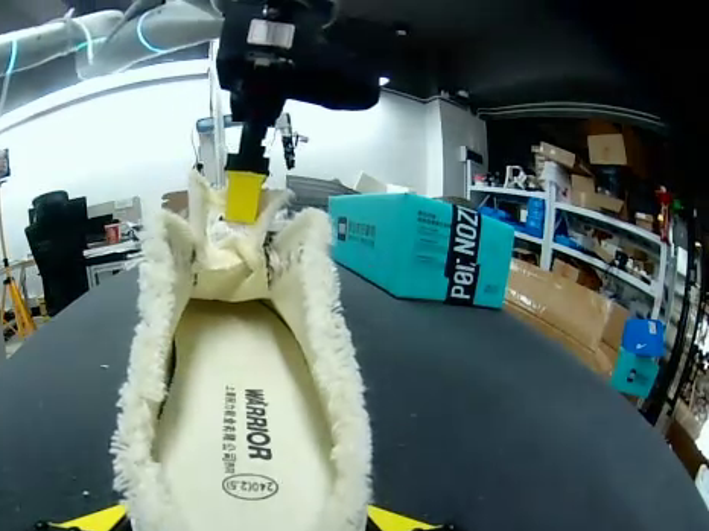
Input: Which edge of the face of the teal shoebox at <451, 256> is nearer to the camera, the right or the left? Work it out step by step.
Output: Normal (right, down, forward): (0.35, 0.20, -0.91)
Result: left
